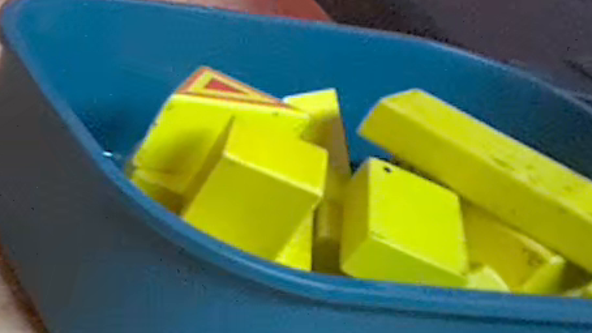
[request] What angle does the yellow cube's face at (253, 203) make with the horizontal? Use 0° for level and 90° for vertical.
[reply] 81 degrees
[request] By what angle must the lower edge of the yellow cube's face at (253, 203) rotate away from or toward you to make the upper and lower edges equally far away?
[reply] turn it toward me by 35 degrees
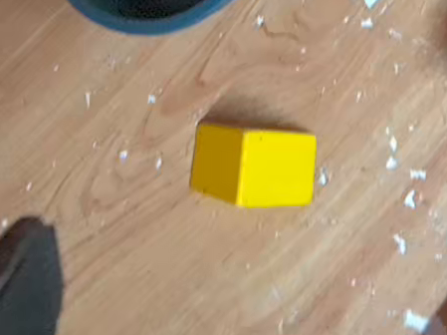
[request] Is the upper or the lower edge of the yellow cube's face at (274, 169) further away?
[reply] lower
